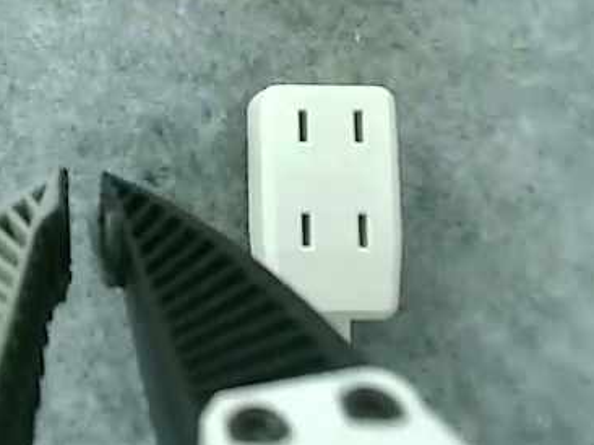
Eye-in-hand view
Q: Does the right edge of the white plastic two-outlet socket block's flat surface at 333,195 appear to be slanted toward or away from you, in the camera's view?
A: away from me
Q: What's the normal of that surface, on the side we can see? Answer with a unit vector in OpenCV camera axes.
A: x=0.21, y=0.02, z=-0.98
